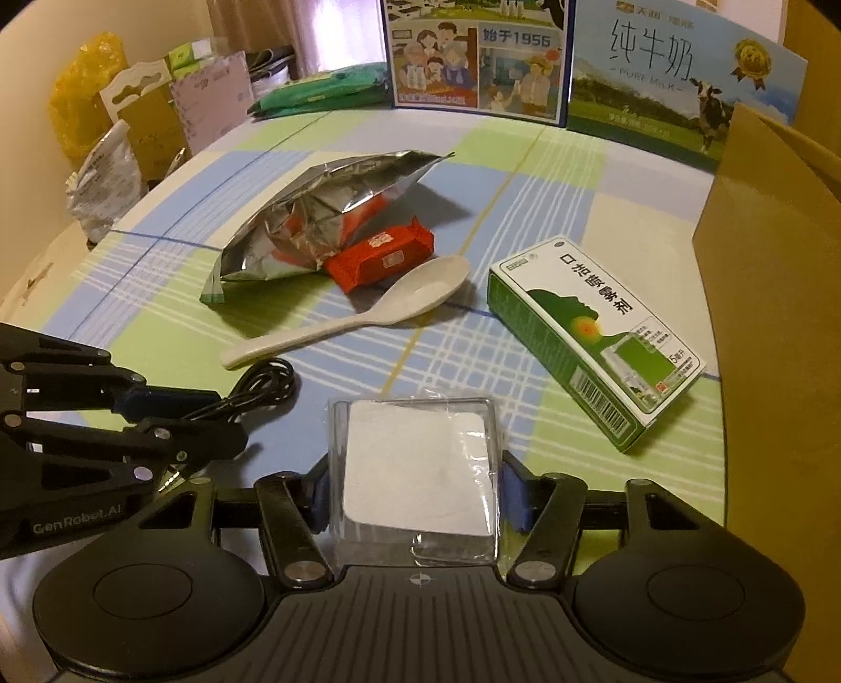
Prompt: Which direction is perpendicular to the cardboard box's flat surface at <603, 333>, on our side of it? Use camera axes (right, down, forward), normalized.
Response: (-0.10, -0.60, -0.80)

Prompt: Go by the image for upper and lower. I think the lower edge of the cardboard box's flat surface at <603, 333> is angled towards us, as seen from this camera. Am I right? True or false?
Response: true

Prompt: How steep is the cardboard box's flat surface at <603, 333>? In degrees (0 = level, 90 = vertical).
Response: 2°

